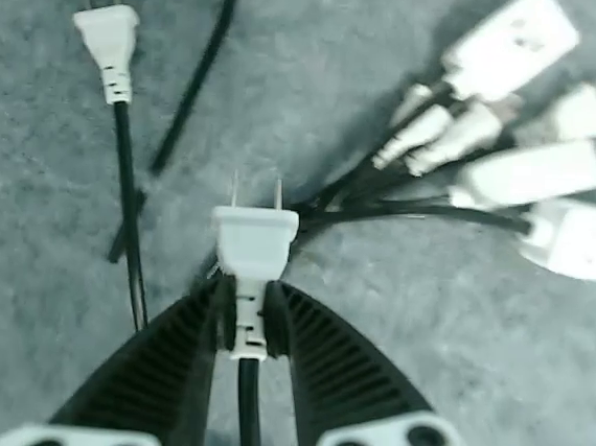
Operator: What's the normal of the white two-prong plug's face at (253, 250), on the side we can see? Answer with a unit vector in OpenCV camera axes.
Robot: x=0.04, y=-0.17, z=-0.98
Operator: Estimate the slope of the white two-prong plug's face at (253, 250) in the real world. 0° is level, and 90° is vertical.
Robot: 15 degrees
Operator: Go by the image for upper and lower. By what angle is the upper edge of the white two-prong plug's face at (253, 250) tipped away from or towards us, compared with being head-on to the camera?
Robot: Away by 7 degrees
